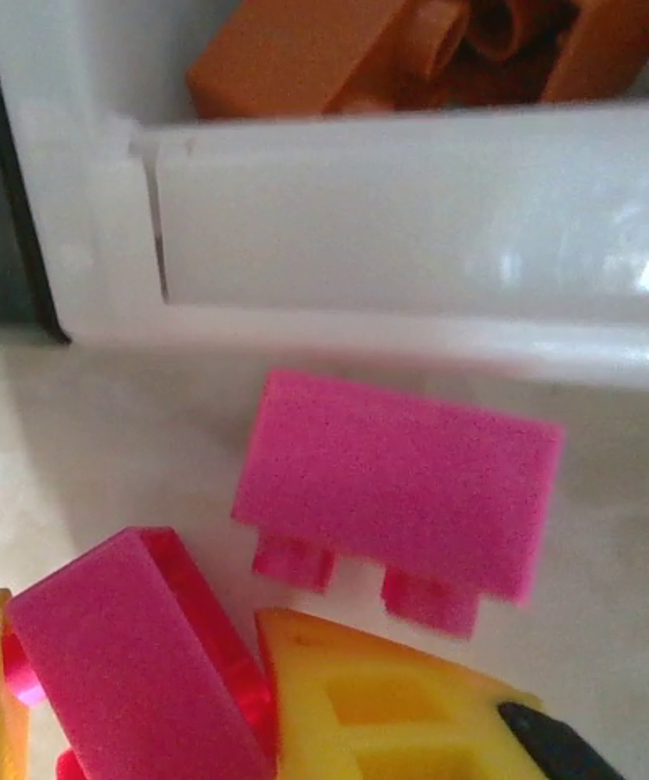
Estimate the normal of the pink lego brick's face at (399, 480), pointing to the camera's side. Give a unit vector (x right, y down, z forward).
[-0.05, -0.21, -0.98]
